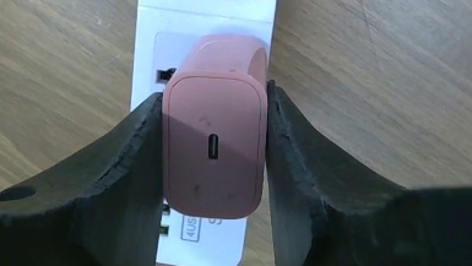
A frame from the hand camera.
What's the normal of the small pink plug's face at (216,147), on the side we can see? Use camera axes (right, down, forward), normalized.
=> [-0.07, 0.40, -0.91]
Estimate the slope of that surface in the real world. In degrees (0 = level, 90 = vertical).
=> 1 deg
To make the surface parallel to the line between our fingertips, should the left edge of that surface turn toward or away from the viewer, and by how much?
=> Turn it toward the viewer by 4 deg
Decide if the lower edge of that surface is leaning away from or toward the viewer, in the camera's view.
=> Away from the viewer
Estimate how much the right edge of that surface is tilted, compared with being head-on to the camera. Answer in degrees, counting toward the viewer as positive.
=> 7
